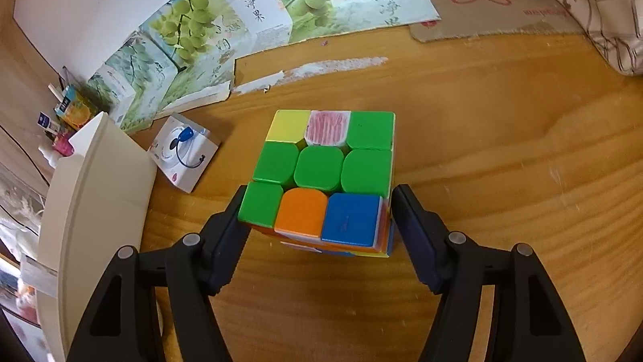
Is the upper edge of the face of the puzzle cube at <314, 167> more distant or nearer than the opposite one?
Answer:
more distant
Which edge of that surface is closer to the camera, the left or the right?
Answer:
the right edge
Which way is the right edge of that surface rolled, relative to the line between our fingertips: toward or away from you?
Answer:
toward
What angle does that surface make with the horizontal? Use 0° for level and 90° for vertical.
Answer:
6°
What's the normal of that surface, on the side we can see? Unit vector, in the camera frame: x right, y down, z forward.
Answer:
x=-0.26, y=-0.36, z=-0.90
